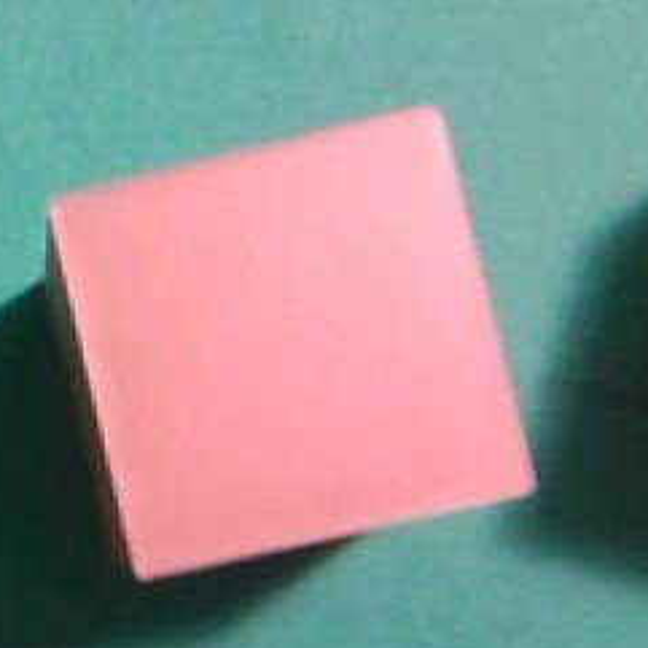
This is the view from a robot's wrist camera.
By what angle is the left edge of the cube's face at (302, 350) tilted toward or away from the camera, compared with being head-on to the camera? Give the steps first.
Normal (right, down, forward): (0.19, -0.14, -0.97)
Result: 10 degrees toward

